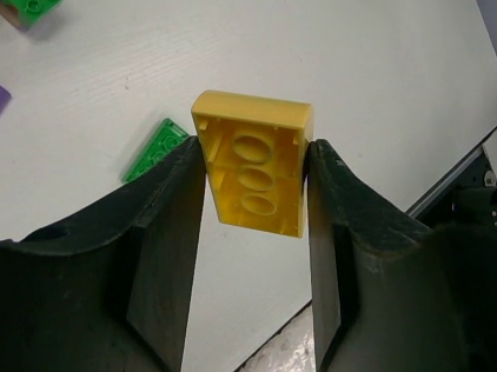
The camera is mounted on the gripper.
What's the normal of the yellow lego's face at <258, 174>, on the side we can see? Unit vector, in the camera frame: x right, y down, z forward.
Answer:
[-0.21, 0.80, -0.55]
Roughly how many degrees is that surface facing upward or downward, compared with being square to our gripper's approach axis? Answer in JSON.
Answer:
{"direction": "up", "degrees": 7}
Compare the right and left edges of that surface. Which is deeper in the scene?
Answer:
The left edge.
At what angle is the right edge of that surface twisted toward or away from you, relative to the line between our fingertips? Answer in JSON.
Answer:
{"direction": "toward", "degrees": 10}
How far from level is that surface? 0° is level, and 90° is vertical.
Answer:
70 degrees.
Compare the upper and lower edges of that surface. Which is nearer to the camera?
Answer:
The upper edge.
